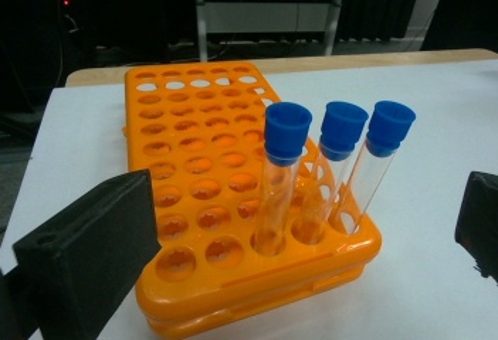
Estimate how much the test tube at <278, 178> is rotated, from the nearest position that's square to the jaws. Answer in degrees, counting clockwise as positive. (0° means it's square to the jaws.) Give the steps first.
Ends: lower <265, 255>; upper <291, 103>
Axis, upper to lower (right, down, forward): [-0.05, 0.73, 0.69]
Fingers: [0.09, -0.30, 0.95]
Result: 7
